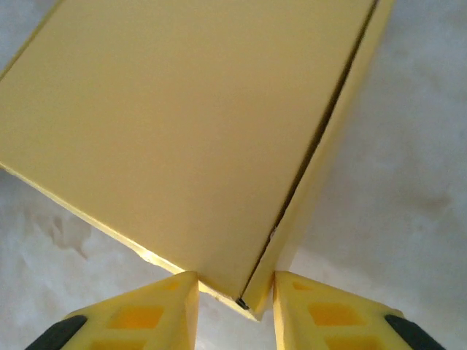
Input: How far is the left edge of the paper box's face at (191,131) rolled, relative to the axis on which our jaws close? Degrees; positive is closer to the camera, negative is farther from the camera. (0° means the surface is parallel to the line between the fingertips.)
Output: -12
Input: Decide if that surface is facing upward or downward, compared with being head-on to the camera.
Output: Up.
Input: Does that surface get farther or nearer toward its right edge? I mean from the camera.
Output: Nearer.
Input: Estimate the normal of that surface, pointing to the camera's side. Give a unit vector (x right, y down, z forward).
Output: x=-0.21, y=-0.34, z=-0.92
